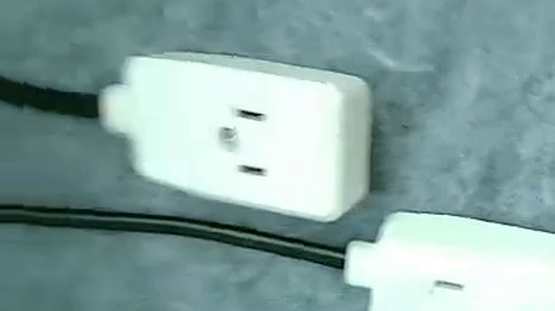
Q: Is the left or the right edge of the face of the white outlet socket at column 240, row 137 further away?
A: Left
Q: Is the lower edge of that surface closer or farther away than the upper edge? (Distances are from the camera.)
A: Farther away
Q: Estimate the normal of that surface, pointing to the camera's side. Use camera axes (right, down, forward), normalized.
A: x=-0.42, y=0.31, z=-0.86
